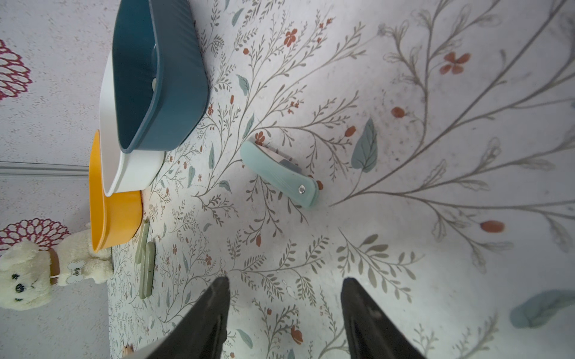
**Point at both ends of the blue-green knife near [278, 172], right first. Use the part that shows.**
[316, 199] and [241, 146]

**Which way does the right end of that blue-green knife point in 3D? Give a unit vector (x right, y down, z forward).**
[0.68, 0.45, -0.58]

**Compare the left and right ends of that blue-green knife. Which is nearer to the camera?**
the right end

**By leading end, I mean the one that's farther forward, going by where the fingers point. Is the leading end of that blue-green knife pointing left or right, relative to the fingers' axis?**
left

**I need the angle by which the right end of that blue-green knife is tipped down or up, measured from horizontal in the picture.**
35 degrees down

